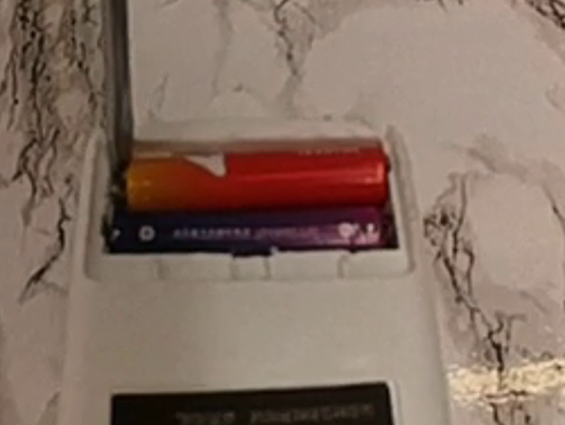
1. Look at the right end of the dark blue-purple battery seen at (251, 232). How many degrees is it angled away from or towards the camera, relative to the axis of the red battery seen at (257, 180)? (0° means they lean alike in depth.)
towards the camera by 1 deg
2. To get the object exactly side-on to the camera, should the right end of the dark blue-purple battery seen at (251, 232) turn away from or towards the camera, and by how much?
turn it towards the camera by 2 deg
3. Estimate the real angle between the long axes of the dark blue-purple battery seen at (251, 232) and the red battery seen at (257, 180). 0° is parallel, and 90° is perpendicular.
2 deg
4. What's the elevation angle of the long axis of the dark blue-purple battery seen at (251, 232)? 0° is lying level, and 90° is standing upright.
17 deg
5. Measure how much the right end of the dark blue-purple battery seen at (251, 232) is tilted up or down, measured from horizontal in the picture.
up by 1 deg
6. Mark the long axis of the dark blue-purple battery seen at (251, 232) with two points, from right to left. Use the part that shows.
(394, 228) and (109, 235)
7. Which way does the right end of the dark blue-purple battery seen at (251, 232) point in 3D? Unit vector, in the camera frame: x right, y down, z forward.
x=1.00, y=-0.03, z=0.07
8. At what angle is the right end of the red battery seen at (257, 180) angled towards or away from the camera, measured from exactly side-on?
away from the camera by 3 deg
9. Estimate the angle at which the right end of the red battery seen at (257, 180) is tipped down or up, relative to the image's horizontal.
up by 3 deg
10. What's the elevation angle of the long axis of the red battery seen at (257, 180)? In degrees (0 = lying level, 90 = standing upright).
17 deg
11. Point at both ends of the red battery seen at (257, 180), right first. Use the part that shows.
(388, 174) and (126, 186)
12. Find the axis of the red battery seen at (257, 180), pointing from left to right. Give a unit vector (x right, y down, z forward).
x=1.00, y=-0.05, z=0.08
